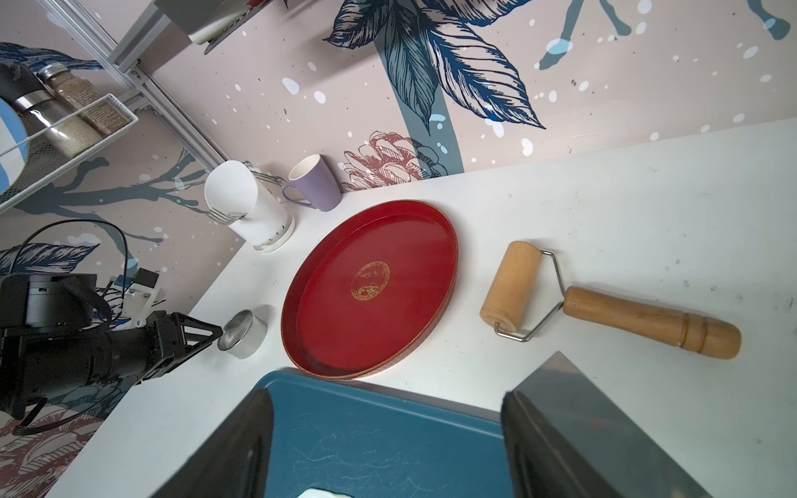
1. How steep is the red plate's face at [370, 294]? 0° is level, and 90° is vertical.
0 deg.
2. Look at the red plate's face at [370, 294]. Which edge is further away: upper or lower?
Upper.
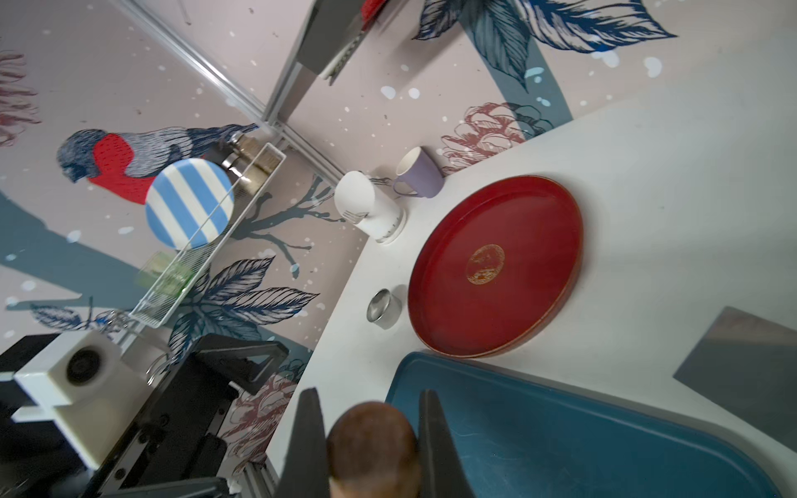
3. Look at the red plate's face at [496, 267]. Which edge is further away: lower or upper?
Upper.
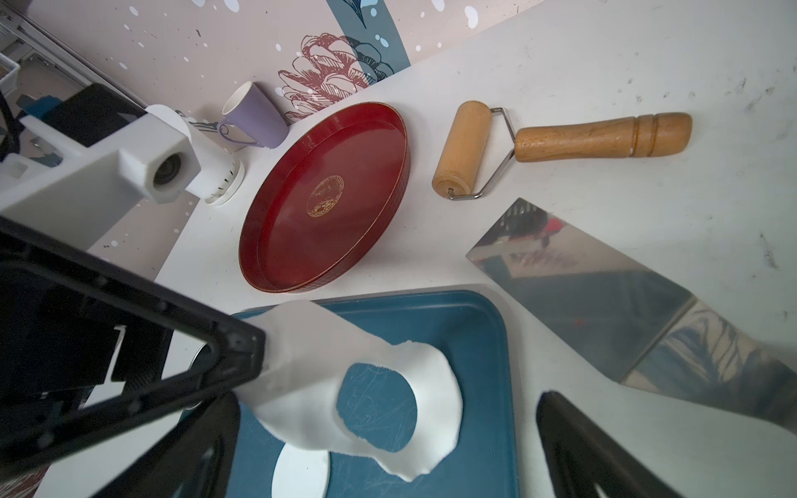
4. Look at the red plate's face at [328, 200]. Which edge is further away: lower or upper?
Upper.
